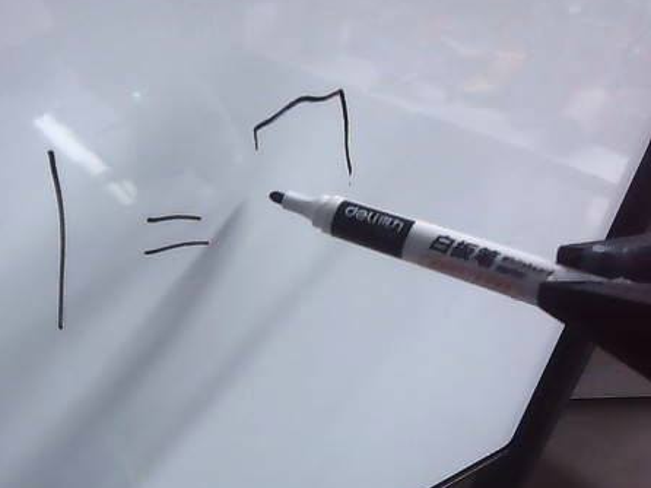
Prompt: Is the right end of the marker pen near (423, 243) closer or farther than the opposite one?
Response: closer

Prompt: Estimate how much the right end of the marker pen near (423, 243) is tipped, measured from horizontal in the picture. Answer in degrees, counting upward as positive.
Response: -17

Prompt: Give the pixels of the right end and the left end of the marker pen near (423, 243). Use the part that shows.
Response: (597, 298) and (269, 195)

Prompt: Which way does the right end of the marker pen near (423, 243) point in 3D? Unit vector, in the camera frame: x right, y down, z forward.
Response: (0.89, 0.31, -0.34)

